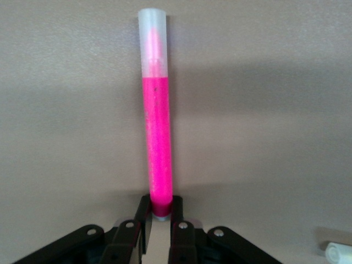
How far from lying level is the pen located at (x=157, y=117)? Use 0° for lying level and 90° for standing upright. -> 1 degree.
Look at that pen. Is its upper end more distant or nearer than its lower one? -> Nearer.
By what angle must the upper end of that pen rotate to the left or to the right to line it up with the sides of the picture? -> Turn it 3 degrees right.
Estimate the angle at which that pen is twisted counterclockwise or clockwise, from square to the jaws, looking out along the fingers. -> 1 degree CCW.
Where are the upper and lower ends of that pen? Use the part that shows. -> (x=151, y=8) and (x=164, y=218)
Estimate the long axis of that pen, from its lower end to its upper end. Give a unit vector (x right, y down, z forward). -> x=-0.04, y=-0.97, z=-0.26
